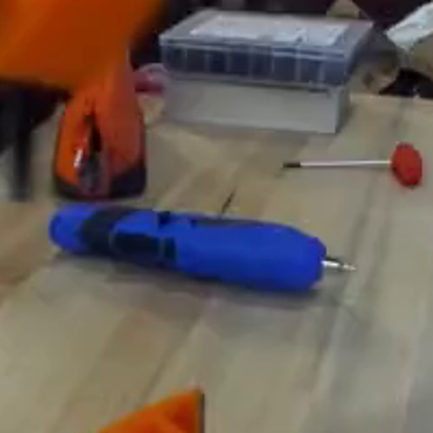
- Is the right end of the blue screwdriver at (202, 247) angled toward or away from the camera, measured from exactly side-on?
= Toward the camera.
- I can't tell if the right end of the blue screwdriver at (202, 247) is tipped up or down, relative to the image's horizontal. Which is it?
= Down.
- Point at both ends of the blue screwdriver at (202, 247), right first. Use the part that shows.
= (352, 273) and (51, 222)
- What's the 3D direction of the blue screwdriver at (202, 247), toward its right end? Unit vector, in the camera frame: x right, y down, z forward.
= x=0.93, y=0.14, z=-0.33
